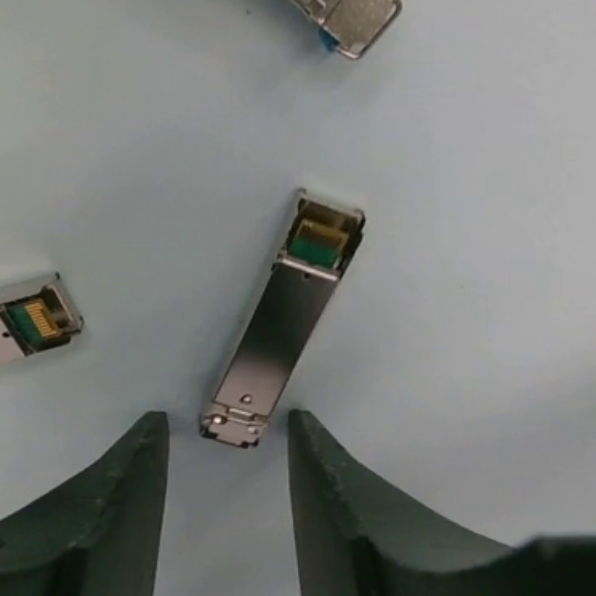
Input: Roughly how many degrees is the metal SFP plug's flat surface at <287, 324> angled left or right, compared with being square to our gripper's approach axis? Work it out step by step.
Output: Normal (right, down, forward): x=0.04, y=0.48, z=-0.88
Fingers: x=-0.07, y=-0.71, z=0.70
Result: 3° left
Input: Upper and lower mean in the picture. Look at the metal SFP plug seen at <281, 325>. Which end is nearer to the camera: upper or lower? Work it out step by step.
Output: Ends: lower <220, 444>; upper <342, 202>
Axis, upper to lower (right, down, forward): x=-0.41, y=0.81, z=0.43
Result: The upper end
